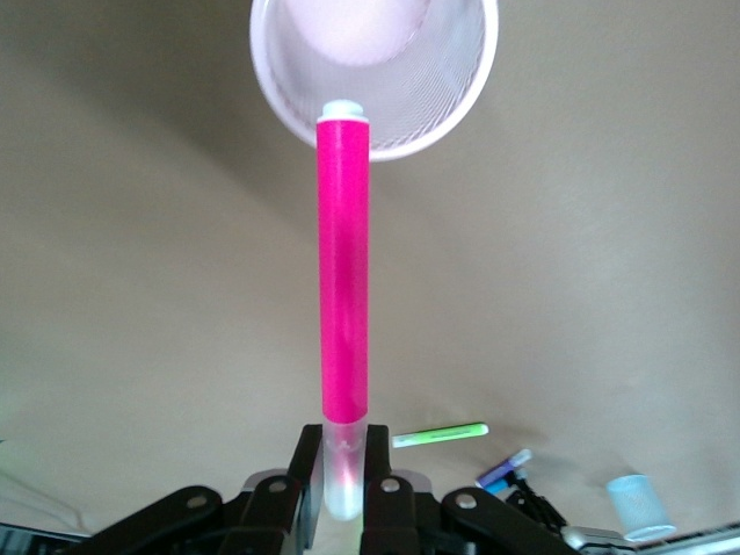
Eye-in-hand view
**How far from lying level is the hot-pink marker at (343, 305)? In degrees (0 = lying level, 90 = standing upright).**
30°

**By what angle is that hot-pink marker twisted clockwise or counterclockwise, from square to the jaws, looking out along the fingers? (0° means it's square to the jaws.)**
3° clockwise

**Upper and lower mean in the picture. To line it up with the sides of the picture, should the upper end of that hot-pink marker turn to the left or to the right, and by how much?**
turn it 1° to the left

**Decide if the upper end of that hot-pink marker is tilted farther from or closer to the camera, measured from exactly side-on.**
closer to the camera

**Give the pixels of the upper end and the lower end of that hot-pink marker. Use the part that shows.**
(345, 100) and (341, 519)

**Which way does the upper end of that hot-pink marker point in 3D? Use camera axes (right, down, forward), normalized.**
[0.03, -0.96, -0.27]

